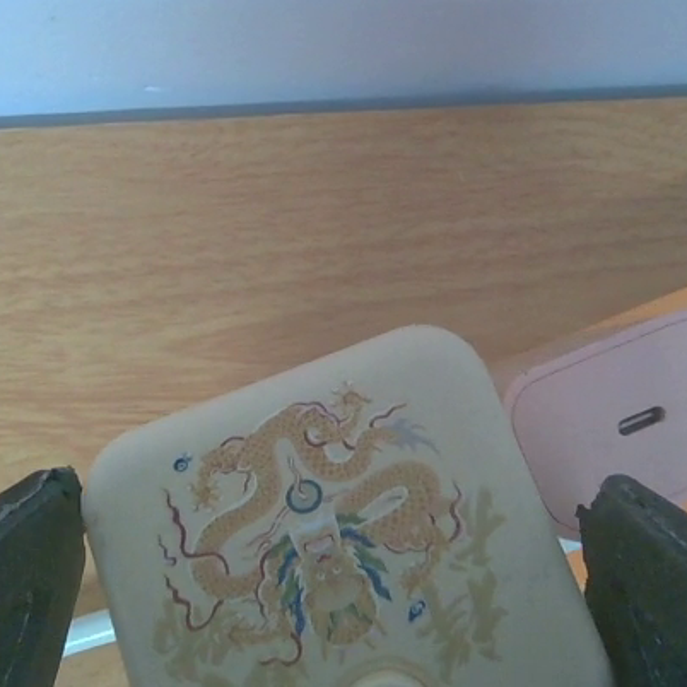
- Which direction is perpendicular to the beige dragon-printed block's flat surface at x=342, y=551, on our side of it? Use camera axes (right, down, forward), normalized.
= [0.01, -0.18, -0.98]
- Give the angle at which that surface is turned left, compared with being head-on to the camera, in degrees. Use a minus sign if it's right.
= 0
